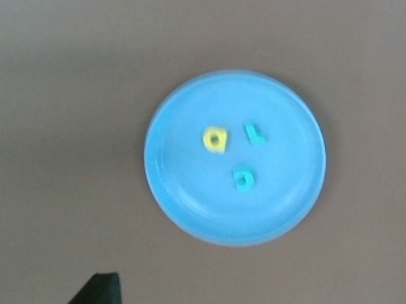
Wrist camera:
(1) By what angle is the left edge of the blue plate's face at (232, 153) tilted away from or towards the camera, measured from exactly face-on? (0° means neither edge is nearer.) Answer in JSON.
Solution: {"direction": "away", "degrees": 5}
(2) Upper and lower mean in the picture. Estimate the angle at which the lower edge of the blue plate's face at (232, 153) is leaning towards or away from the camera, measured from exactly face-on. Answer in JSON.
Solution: {"direction": "away", "degrees": 19}
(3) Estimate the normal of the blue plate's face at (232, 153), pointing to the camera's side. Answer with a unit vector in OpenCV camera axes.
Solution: x=-0.13, y=0.32, z=-0.94
